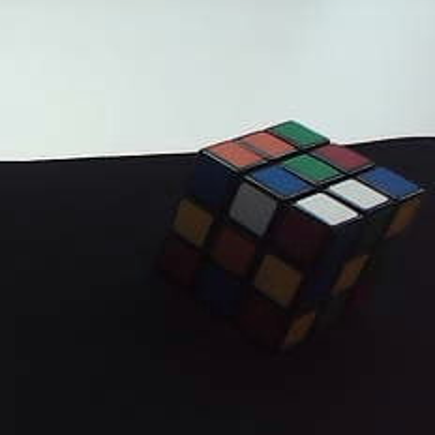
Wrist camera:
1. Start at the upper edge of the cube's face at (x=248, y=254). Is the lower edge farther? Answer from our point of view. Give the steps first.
Normal (right, down, forward): [-0.58, 0.25, -0.77]
Result: Yes
